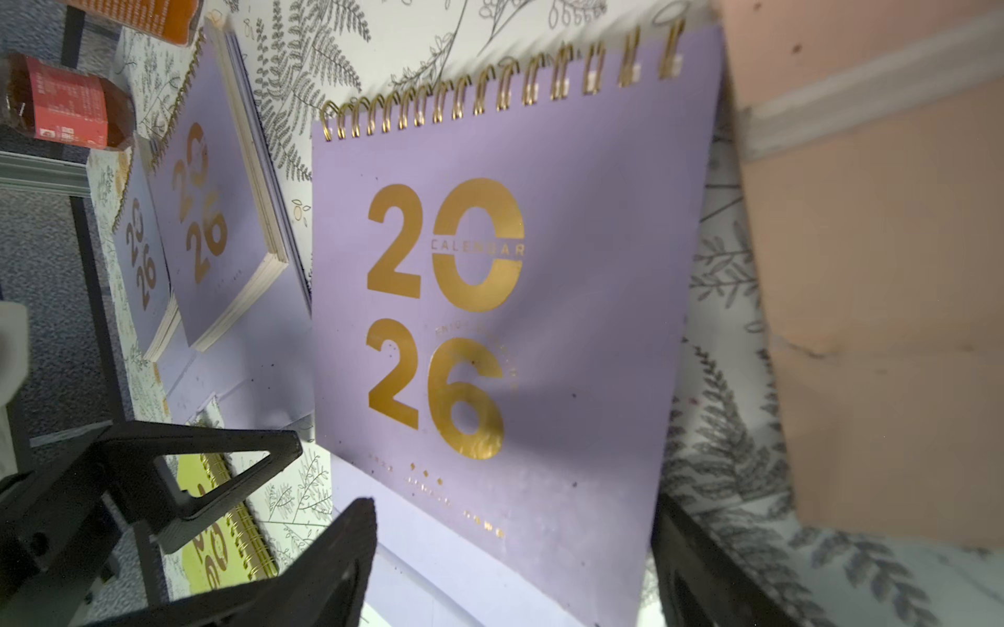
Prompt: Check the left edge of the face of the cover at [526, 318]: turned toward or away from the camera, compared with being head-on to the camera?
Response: Away

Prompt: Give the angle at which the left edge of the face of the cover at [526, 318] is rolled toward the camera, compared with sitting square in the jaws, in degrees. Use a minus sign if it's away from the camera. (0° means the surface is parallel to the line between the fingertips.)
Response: -32

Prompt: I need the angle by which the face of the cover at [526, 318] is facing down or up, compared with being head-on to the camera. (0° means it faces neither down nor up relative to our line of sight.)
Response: 7° down

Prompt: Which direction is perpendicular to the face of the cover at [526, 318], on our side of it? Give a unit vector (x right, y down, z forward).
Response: (-0.55, 0.10, -0.83)

